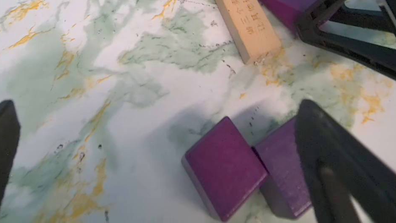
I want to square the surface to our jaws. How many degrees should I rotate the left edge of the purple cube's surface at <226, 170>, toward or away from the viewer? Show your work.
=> Normal (right, down, forward): [0.14, -0.17, -0.98]
Line between the fingertips: [0.99, -0.04, 0.14]
Result: 0°
